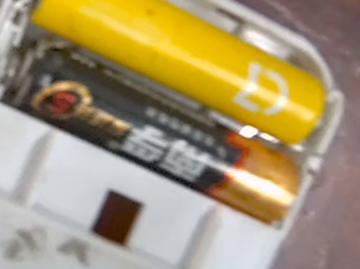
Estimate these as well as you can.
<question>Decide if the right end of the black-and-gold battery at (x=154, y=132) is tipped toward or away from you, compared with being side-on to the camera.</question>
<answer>Away from me.</answer>
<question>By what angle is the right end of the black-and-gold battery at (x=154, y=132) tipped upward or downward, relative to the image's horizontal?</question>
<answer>26° downward.</answer>
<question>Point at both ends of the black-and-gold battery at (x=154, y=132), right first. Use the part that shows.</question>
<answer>(x=294, y=200) and (x=27, y=70)</answer>
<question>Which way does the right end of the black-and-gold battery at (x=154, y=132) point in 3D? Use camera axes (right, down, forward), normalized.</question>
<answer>(0.83, 0.39, 0.40)</answer>
